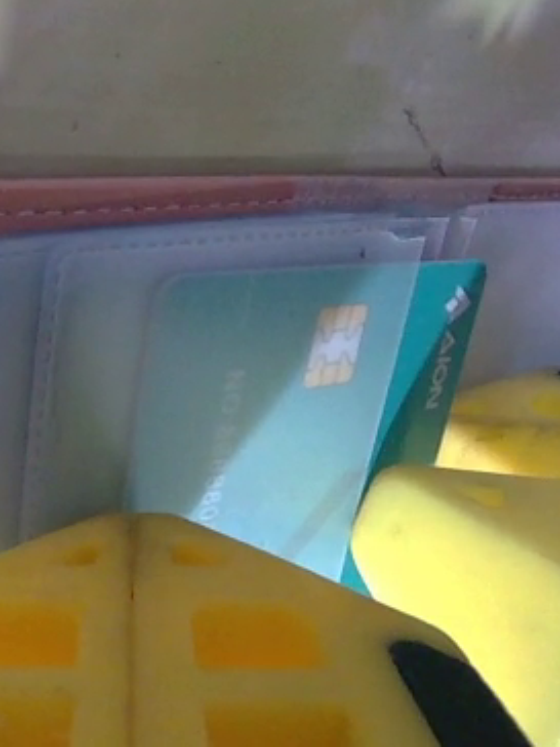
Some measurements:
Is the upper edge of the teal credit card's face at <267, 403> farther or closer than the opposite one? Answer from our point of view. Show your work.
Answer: Normal (right, down, forward): (0.62, 0.41, -0.66)
Result: closer
